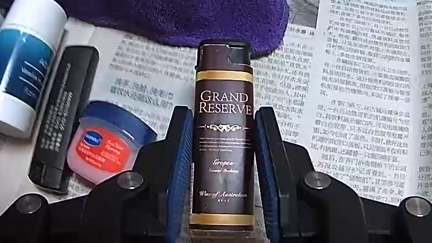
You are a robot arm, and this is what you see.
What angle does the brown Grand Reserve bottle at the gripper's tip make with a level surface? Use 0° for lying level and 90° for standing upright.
3°

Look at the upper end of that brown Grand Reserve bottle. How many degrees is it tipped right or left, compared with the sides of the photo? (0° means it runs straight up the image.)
right by 2°

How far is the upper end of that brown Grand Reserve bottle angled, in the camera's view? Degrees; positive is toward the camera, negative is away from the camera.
-15

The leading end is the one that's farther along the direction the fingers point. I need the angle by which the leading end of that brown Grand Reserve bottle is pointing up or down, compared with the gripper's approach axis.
up by 43°

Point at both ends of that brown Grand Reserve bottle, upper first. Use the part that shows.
<226, 40> and <220, 235>

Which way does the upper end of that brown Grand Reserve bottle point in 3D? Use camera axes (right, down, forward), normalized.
[0.04, -0.96, 0.29]

